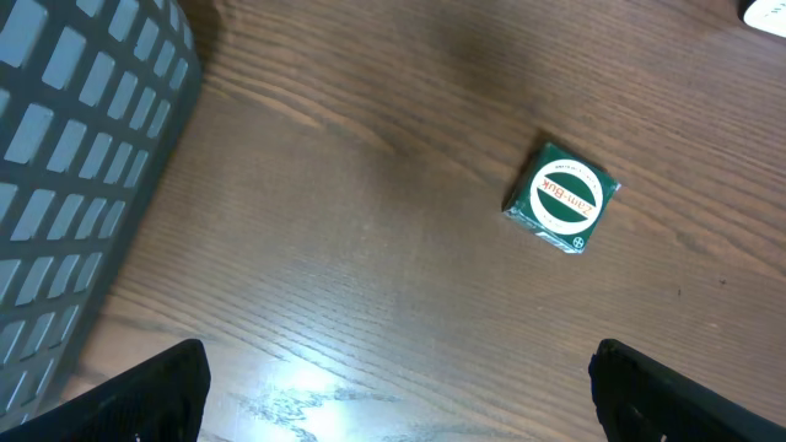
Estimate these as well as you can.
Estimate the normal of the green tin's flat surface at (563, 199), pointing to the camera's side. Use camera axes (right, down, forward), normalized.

x=0.03, y=-0.05, z=-1.00

